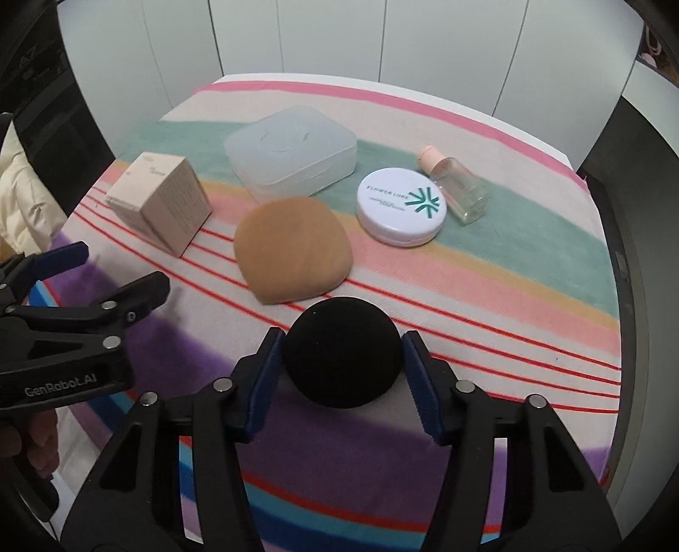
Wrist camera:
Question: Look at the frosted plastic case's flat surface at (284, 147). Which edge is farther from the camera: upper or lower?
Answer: The upper edge

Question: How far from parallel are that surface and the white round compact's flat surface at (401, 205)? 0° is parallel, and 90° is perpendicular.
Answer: 2 deg

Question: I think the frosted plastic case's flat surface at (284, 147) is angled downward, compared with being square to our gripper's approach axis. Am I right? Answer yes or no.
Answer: No

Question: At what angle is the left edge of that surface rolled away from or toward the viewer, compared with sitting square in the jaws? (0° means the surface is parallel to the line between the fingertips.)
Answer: 1 deg away from the viewer

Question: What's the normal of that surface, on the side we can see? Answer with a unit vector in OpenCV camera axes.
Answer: x=-0.01, y=-0.39, z=-0.92

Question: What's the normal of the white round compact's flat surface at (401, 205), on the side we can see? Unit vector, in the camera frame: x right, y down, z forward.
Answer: x=-0.01, y=-0.42, z=-0.91

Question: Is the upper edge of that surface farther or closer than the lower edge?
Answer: Farther

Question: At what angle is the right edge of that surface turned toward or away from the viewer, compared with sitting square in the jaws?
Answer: 1 deg toward the viewer

